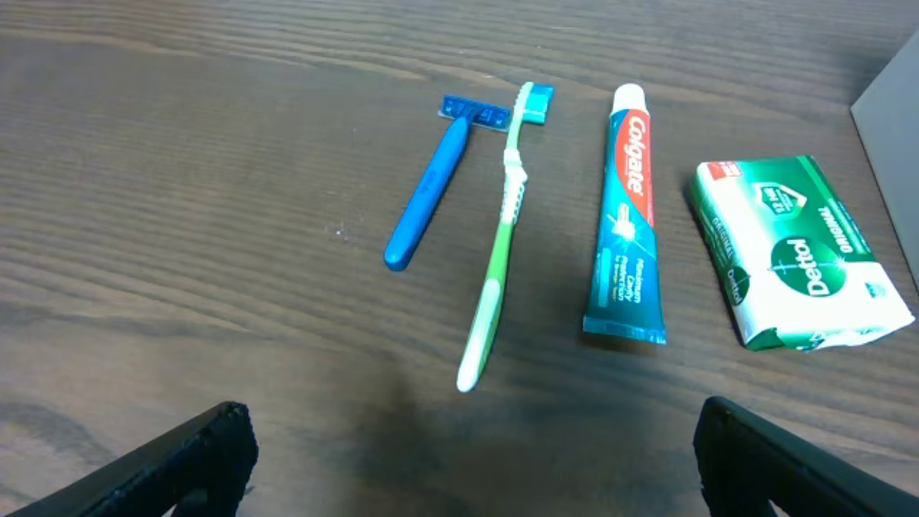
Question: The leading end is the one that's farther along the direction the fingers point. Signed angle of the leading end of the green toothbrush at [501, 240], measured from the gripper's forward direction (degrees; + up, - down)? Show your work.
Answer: Ends: upper [528, 81]; lower [474, 394]
Axis, lower to upper (right, down, forward): x=0.19, y=-0.84, z=0.51
Fingers: x=0.01, y=-0.44, z=0.90
Result: 32

